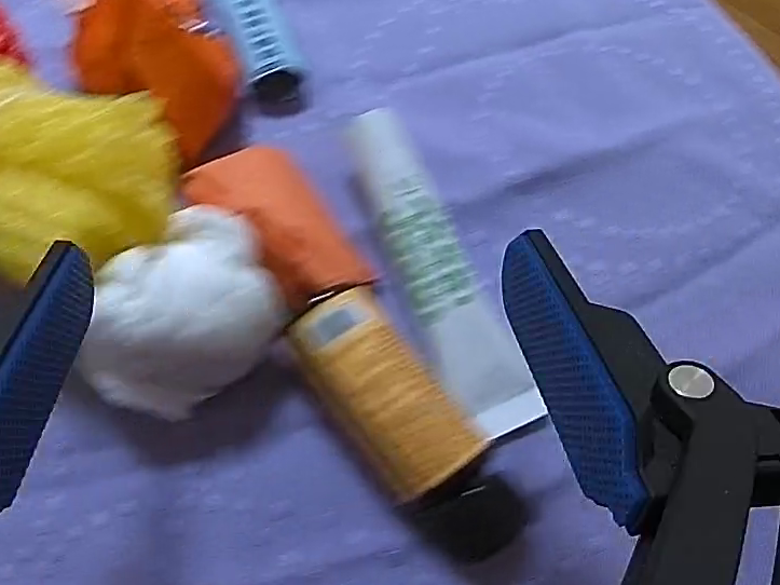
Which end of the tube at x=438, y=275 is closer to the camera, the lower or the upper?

Lower

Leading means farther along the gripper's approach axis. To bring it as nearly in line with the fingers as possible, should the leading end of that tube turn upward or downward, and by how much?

Turn it down by 40°

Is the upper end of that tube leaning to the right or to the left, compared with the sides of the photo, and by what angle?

Left by 24°

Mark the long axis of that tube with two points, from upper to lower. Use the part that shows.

x=366, y=113 and x=507, y=435

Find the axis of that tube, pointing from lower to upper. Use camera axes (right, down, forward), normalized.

(-0.37, -0.90, 0.21)

